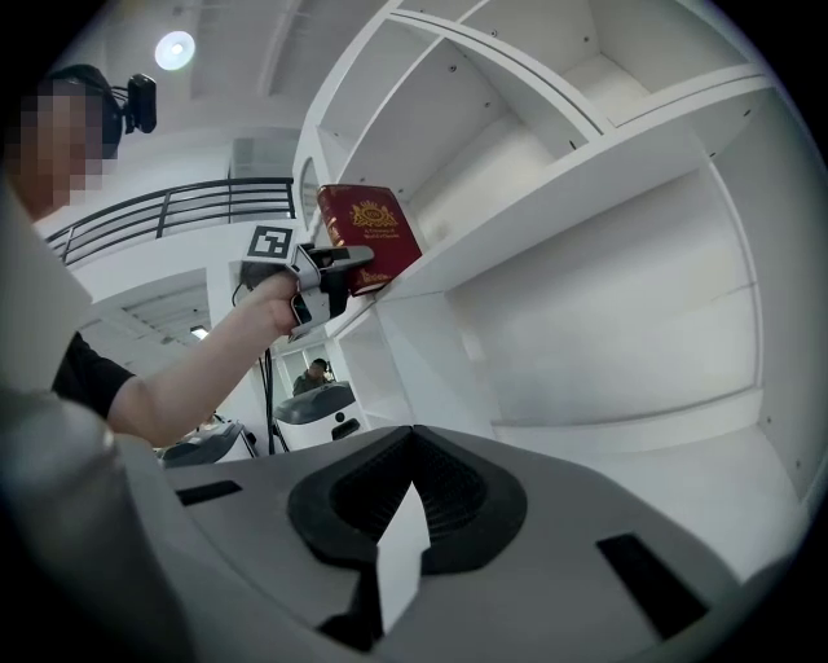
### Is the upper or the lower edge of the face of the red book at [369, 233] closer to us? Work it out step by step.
Normal (right, down, forward): x=0.49, y=-0.22, z=-0.84
Result: lower

